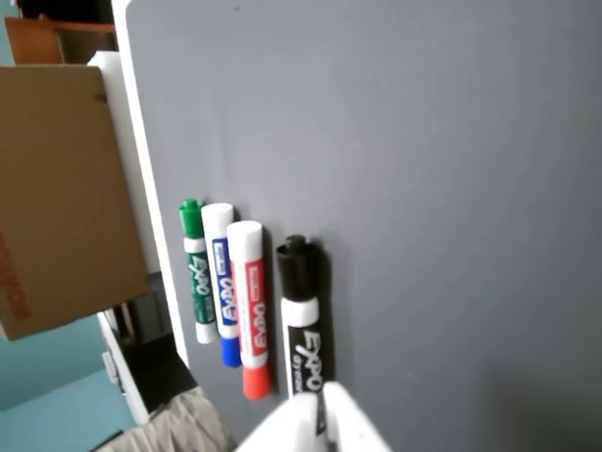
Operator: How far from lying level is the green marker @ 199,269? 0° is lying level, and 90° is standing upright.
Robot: 1 deg
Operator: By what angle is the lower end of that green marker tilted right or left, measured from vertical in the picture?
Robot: 7 deg right
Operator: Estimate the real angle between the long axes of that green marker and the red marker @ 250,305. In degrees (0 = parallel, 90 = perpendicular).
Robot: 2 deg
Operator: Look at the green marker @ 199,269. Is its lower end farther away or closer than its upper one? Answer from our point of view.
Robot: Farther away
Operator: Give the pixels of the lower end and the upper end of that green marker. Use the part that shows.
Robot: 208,343 and 189,198
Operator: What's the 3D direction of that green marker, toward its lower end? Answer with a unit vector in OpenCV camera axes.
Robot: x=0.02, y=0.95, z=0.31
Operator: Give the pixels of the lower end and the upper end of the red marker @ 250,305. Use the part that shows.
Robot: 259,399 and 242,221
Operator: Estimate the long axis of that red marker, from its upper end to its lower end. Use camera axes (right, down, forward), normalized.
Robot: x=0.03, y=0.94, z=0.34
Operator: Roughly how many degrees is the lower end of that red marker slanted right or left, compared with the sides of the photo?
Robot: 5 deg right
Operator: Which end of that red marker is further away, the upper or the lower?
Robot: The lower end
